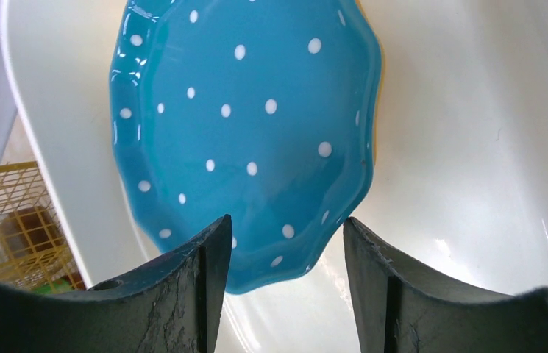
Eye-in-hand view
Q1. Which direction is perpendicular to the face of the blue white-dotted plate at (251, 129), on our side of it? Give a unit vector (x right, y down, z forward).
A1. (-0.55, 0.12, -0.83)

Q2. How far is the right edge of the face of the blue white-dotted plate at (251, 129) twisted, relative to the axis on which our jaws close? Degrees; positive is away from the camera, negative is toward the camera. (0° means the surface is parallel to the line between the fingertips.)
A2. -30

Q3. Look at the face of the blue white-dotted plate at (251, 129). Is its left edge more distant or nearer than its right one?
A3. More distant.

